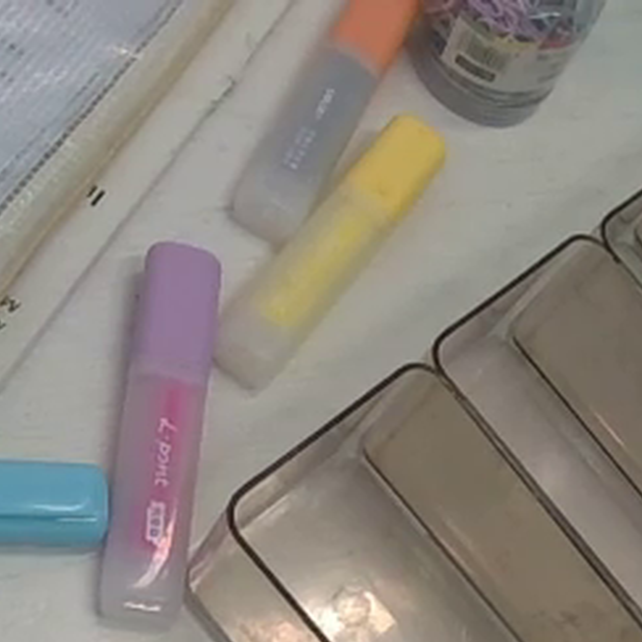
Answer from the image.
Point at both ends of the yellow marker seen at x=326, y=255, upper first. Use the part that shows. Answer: x=430, y=127 and x=230, y=375
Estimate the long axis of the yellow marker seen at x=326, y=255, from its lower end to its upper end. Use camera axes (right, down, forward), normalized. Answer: x=0.56, y=-0.68, z=0.48
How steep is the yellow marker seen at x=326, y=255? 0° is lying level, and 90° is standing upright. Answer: 7°.
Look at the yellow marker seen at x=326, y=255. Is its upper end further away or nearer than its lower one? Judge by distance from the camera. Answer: Further away.
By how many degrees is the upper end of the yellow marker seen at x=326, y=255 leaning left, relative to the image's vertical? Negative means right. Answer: -39
